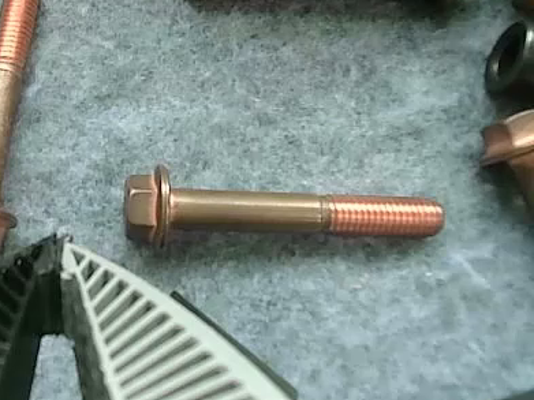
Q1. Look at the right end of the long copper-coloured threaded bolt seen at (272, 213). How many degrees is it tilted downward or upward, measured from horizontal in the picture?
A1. 2 degrees down

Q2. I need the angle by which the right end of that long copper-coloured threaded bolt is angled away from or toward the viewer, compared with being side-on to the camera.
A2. 20 degrees away

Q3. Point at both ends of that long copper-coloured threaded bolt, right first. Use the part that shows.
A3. (443, 220) and (125, 208)

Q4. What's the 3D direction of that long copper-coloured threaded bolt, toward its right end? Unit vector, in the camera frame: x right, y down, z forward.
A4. (0.95, 0.03, 0.32)

